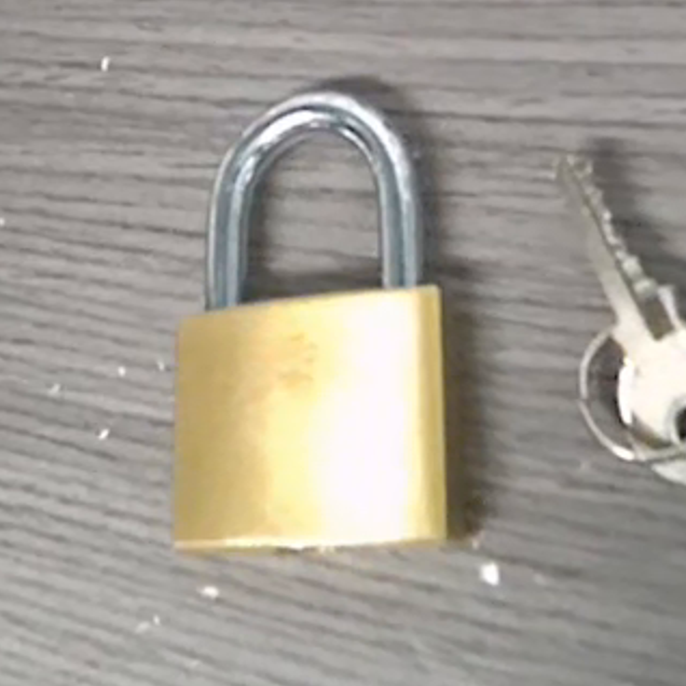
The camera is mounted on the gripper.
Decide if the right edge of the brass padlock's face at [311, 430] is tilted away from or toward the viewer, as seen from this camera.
toward the viewer
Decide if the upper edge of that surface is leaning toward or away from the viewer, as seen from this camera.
away from the viewer
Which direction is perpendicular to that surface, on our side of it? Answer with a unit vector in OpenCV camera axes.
[-0.42, -0.18, -0.89]
